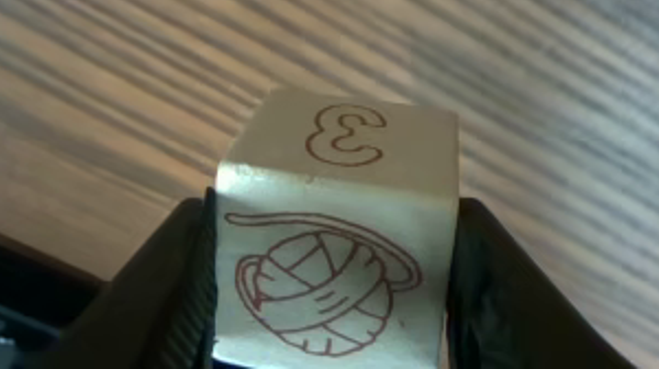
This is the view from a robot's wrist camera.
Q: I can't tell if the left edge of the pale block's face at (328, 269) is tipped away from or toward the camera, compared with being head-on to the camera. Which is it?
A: away
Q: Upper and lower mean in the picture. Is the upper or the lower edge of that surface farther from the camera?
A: lower
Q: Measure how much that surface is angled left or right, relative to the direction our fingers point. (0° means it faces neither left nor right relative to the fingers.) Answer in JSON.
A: {"direction": "left", "degrees": 8}
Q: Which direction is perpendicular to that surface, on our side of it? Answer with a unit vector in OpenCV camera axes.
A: (-0.16, 0.48, -0.86)
